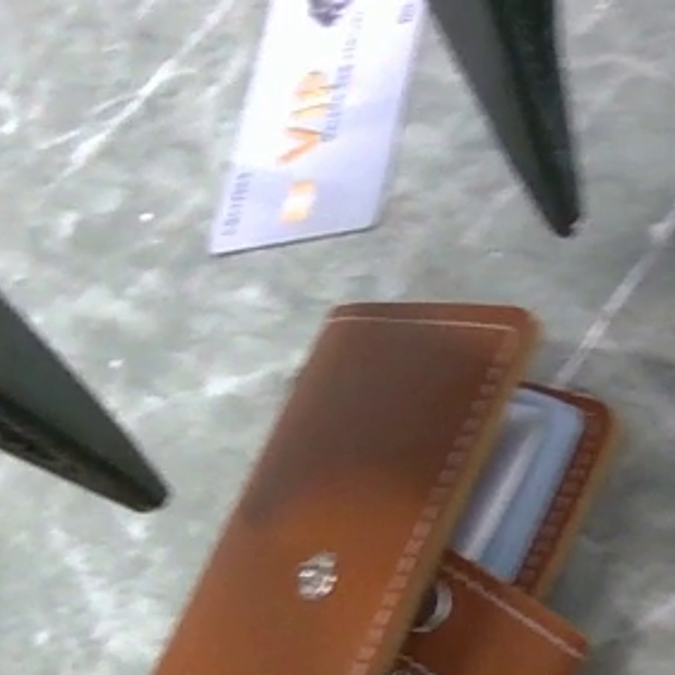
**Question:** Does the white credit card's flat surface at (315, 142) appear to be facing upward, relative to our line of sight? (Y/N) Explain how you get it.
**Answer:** Normal (right, down, forward): [-0.60, -0.44, -0.67]
Result: Y

